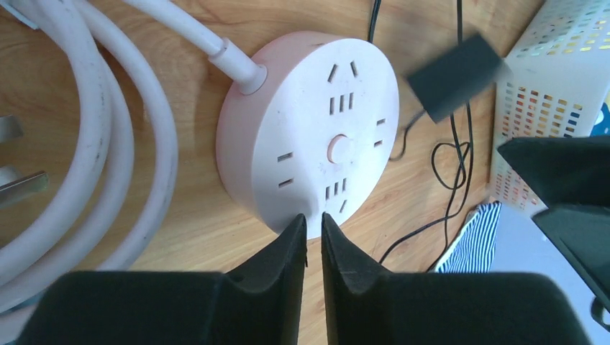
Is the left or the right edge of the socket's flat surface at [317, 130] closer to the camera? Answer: Left.
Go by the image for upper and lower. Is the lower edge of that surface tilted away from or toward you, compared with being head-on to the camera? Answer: Away.
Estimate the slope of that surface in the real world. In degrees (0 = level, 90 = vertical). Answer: 2°.
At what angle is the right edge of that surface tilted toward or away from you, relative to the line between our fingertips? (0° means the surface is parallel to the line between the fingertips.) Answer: Away by 43°.
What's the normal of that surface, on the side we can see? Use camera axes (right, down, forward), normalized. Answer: x=0.66, y=0.36, z=-0.66
